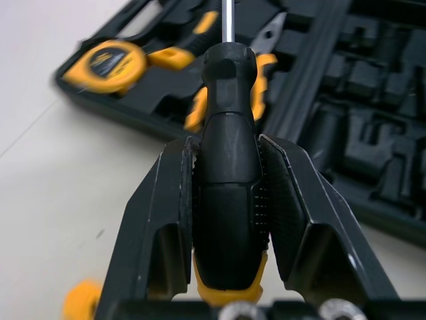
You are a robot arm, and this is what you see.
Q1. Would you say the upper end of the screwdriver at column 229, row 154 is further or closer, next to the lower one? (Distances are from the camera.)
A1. Further.

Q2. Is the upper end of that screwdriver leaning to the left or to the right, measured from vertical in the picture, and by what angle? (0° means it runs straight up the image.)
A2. To the left by 1 degree.

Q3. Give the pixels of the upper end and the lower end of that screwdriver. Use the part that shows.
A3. column 227, row 0 and column 230, row 305

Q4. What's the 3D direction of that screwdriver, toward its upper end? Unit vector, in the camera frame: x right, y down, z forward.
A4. (0.02, -0.90, 0.44)

